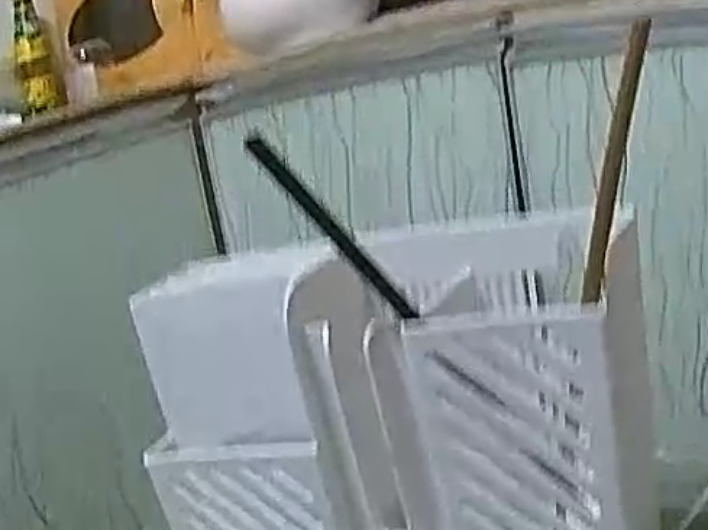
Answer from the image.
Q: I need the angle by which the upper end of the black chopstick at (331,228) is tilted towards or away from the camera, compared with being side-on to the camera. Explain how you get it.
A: Ends: upper (247,136); lower (415,321)
Axis, lower to upper (right, down, forward): (-0.67, -0.74, 0.03)
Result: 5° away.
